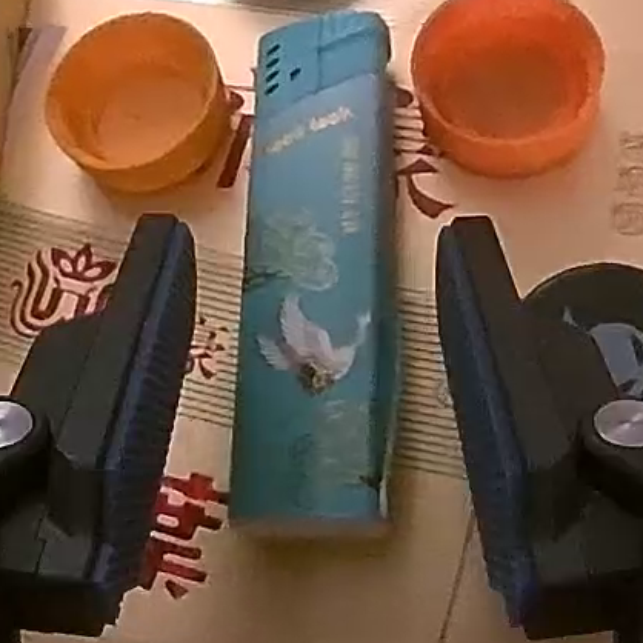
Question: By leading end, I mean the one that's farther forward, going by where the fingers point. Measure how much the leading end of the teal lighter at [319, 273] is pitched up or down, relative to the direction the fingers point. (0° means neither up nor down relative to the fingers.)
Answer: Up by 37 degrees

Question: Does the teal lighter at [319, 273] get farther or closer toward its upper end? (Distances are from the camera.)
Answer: Farther

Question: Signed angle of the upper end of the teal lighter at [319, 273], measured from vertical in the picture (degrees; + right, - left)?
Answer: 0

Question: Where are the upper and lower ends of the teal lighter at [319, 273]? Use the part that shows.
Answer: [321, 10] and [317, 535]

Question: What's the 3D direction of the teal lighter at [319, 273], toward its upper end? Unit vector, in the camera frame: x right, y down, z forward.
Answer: (0.01, -0.95, 0.31)

